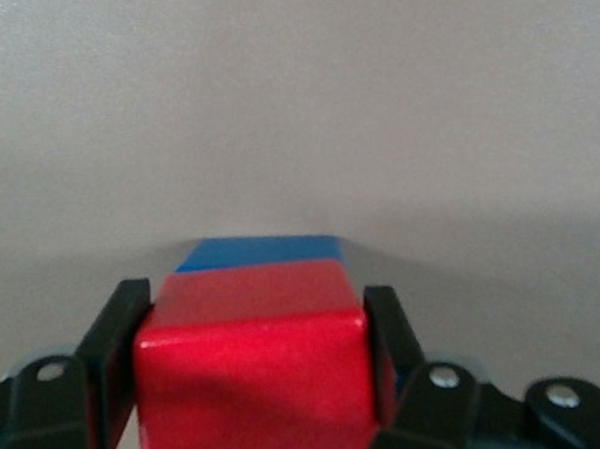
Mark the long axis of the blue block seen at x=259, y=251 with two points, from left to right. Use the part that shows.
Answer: x=176, y=257 and x=340, y=245
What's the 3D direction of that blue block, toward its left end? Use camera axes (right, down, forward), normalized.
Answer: (-0.98, 0.06, -0.16)
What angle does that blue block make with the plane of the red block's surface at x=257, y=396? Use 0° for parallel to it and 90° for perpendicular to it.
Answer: 7°
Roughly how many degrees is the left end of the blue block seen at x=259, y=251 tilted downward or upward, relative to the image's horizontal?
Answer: 4° down
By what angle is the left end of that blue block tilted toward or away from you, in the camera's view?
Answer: 6° toward
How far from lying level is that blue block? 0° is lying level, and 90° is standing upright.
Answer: 11°
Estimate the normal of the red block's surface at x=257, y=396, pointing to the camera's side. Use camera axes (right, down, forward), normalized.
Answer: (0.05, 0.23, -0.97)
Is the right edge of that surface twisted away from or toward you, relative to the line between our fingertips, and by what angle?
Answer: 3° away
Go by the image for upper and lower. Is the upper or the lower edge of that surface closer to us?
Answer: Upper
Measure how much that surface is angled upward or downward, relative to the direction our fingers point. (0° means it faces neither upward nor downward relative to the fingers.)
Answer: 5° up
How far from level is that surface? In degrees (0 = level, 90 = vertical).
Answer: 6°
